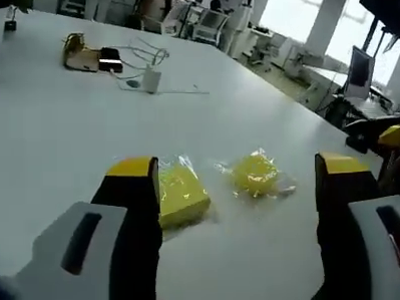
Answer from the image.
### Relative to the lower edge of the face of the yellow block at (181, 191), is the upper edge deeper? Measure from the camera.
yes

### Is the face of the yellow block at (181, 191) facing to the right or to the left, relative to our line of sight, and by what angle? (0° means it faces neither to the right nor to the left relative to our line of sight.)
18° right

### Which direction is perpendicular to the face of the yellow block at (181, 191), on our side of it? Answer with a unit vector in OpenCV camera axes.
(0.31, -0.73, -0.62)

